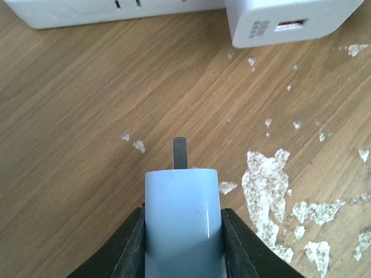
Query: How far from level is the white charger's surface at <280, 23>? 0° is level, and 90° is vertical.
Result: 86 degrees.
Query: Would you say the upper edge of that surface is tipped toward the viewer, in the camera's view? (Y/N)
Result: Y
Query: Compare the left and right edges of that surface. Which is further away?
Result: Right.
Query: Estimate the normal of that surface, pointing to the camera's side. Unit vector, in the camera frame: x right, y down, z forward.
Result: [0.11, 0.98, -0.13]
